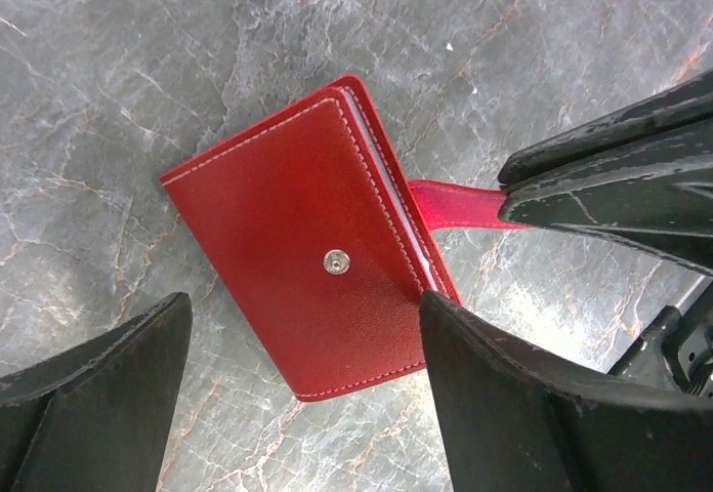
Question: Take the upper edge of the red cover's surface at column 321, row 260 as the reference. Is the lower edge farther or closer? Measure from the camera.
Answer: farther

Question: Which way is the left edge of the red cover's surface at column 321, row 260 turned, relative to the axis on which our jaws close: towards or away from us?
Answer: away

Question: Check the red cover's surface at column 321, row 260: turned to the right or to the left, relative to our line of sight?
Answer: left

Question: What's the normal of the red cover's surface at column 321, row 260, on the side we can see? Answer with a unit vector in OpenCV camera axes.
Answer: x=-0.08, y=0.36, z=-0.93

